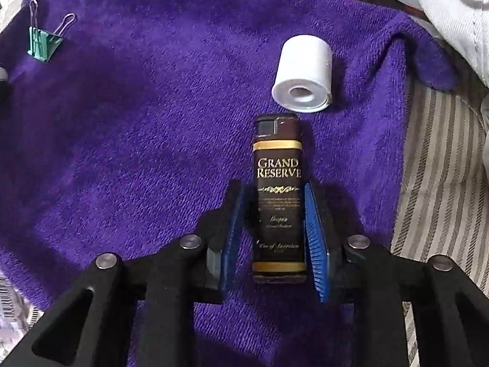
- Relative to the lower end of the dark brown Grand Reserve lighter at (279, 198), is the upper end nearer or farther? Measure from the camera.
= Farther.
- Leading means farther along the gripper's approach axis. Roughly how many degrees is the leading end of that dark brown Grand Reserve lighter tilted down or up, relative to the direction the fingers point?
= 46 deg up.
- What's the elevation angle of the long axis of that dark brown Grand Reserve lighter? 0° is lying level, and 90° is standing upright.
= 1 deg.
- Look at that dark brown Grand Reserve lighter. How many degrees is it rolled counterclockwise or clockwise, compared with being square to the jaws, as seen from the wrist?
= 3 deg counterclockwise.
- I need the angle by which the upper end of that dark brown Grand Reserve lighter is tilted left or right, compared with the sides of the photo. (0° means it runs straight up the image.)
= 2 deg left.
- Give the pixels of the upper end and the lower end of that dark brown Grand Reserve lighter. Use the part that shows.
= (276, 113) and (282, 283)
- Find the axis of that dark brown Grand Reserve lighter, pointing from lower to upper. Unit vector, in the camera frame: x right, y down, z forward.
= x=0.01, y=-0.96, z=0.27
